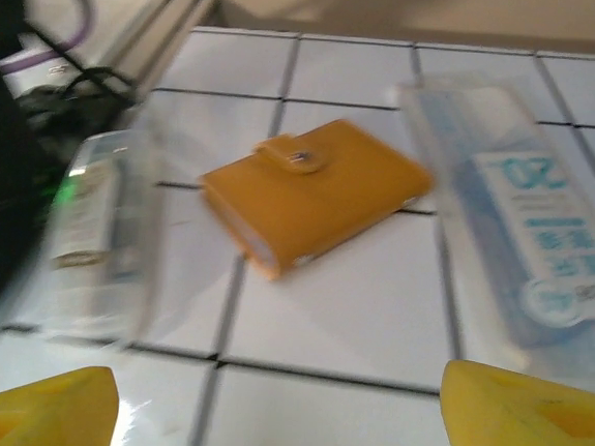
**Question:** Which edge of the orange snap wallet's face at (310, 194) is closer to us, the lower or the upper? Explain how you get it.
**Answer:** Normal (right, down, forward): [0.09, -0.63, -0.77]
Result: Lower

